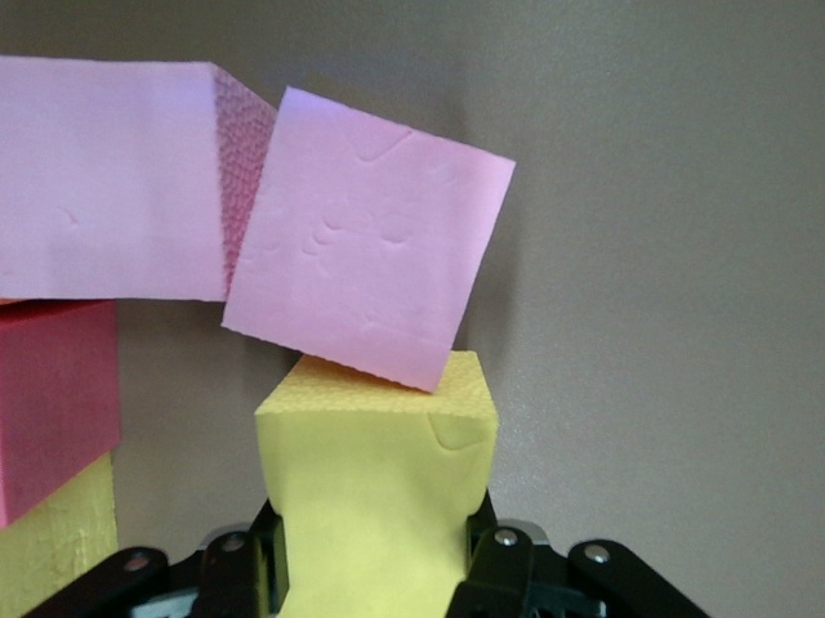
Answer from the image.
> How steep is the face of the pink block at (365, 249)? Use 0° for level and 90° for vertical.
4°
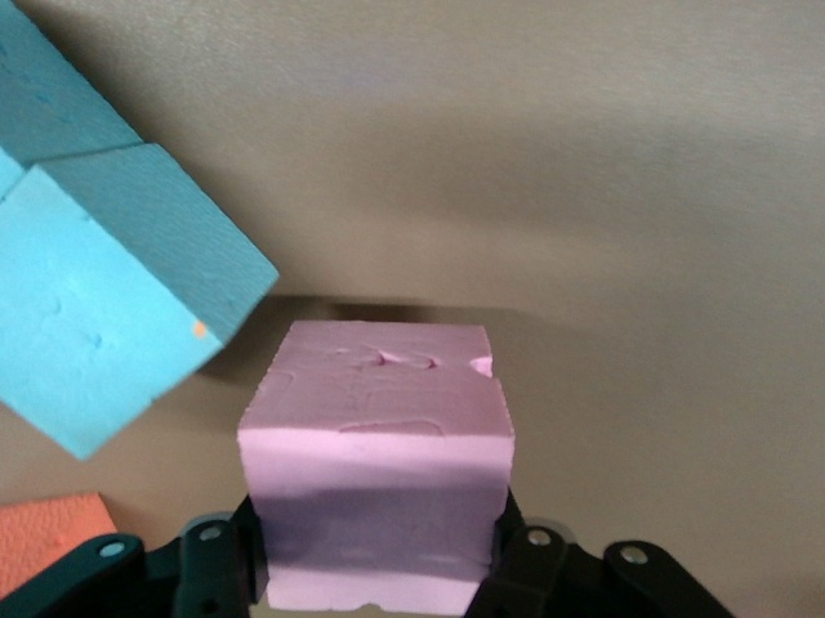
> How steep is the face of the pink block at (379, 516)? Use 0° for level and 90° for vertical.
2°
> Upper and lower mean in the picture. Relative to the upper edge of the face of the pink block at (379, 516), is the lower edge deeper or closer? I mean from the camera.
deeper
